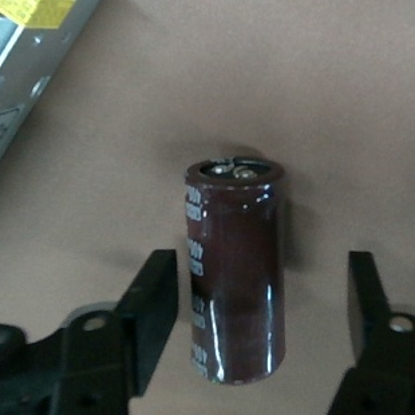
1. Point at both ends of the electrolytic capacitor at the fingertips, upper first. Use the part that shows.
(x=234, y=157) and (x=235, y=384)
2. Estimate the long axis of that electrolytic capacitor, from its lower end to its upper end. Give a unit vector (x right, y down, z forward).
(-0.03, -0.93, -0.36)
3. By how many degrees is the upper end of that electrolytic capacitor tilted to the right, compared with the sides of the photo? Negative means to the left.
0
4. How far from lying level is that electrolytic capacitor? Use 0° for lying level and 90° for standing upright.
1°
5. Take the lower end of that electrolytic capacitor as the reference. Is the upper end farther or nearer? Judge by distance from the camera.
nearer
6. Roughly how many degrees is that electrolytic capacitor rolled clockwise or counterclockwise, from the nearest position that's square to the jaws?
clockwise by 2°
